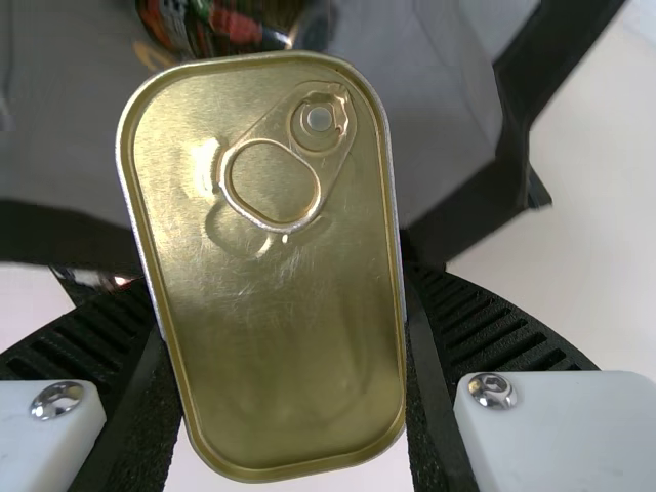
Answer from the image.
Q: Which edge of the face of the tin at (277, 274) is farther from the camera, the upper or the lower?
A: The lower edge
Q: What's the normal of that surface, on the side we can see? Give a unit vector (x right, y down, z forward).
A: (0.11, 0.14, -0.98)
